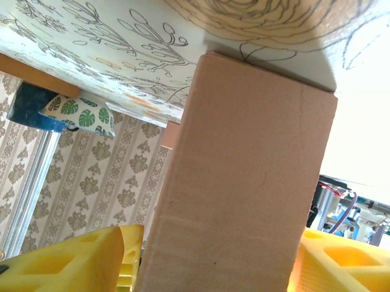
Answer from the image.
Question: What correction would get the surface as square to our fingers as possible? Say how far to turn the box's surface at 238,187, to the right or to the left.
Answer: Turn it 2 deg to the left.

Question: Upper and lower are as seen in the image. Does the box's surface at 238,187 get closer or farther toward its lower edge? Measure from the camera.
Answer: Farther.

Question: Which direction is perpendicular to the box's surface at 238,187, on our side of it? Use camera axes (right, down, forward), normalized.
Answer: x=0.02, y=0.10, z=-0.99

